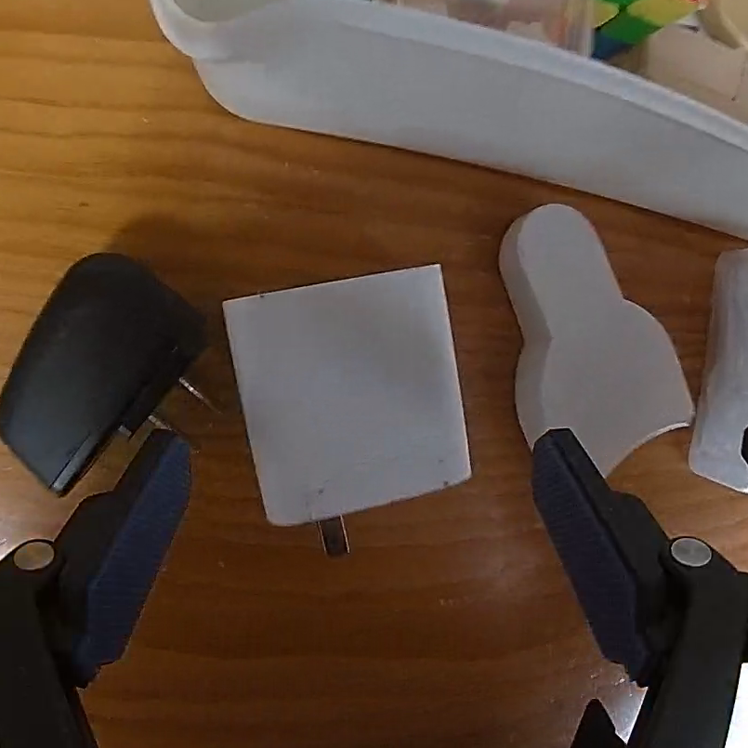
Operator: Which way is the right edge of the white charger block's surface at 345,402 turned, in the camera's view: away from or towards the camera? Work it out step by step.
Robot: Normal (right, down, forward): x=0.25, y=0.15, z=-0.96
Result: Away from the camera
